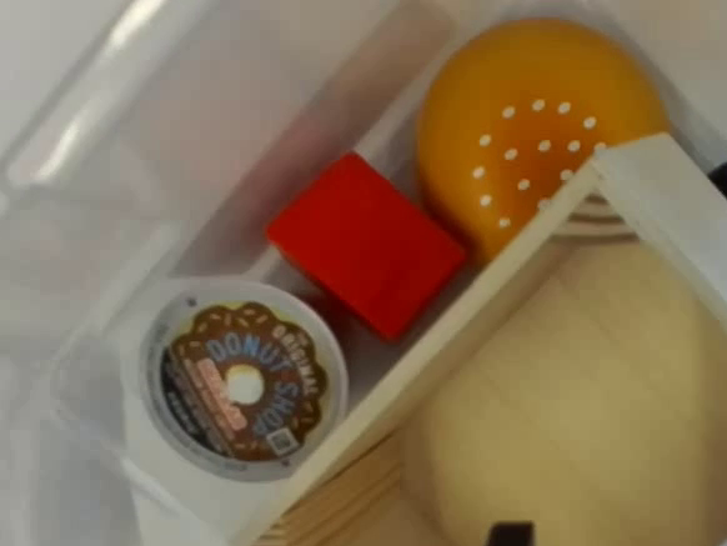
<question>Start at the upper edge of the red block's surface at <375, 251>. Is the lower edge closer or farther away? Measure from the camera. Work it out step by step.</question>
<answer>Normal (right, down, forward): [0.02, -0.21, -0.98]
Result: closer</answer>
